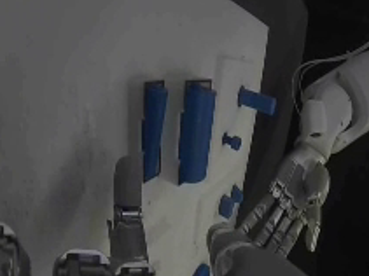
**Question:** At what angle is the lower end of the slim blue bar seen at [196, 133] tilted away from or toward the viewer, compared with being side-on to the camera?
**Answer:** 16 degrees away

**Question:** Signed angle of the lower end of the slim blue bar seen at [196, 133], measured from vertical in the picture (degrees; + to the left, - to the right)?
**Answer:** 6

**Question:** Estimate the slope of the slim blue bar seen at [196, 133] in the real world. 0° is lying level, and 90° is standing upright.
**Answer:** 1 degree

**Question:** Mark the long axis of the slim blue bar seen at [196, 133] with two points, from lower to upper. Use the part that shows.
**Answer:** [191, 184] and [201, 81]

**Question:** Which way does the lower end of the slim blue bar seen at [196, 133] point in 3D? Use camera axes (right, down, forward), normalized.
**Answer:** x=-0.10, y=0.95, z=0.29

